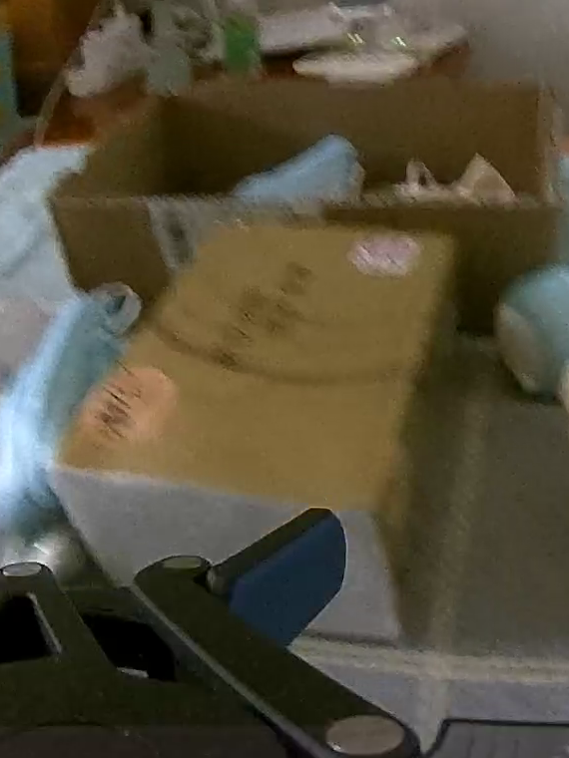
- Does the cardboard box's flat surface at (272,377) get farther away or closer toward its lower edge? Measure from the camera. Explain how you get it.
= Normal (right, down, forward): [-0.17, -0.75, -0.63]
Result: closer
